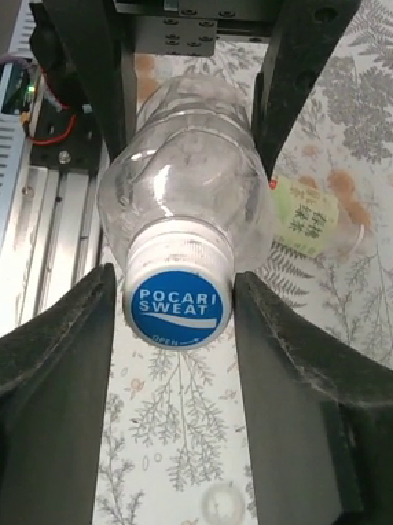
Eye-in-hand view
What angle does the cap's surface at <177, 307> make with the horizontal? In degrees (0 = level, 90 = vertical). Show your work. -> Normal (right, down, forward): [0.01, 0.46, -0.89]
Up: [0.15, -0.36, -0.92]
Result: 49 degrees.
